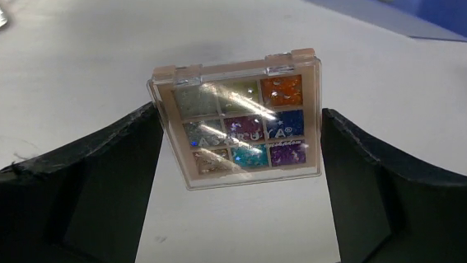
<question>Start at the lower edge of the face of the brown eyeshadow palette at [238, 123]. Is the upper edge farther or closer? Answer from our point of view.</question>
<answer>closer</answer>
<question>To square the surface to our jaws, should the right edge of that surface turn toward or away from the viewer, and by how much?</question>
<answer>turn it 4 degrees toward the viewer</answer>
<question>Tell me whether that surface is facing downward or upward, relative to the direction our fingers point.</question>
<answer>up</answer>
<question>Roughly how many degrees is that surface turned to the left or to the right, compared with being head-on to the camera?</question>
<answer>1 degree right</answer>
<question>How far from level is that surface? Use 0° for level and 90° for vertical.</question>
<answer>31 degrees</answer>
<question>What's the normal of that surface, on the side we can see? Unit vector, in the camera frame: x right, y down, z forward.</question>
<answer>(0.00, 0.65, -0.76)</answer>
